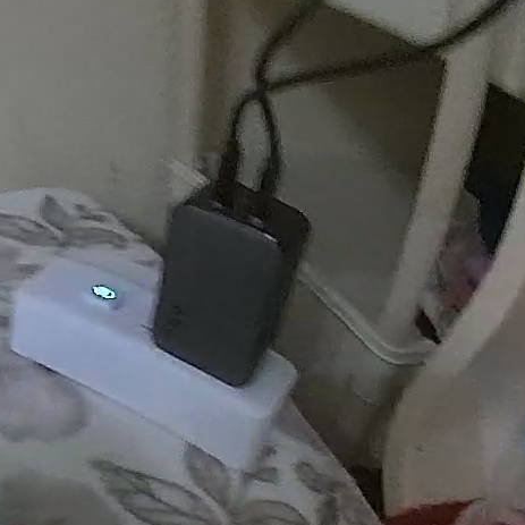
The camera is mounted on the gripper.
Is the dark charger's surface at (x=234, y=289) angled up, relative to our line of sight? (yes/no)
no
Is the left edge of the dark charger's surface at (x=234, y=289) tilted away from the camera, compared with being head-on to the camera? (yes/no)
yes
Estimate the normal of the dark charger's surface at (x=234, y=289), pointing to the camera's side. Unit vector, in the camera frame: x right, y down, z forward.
[-0.26, 0.40, -0.88]
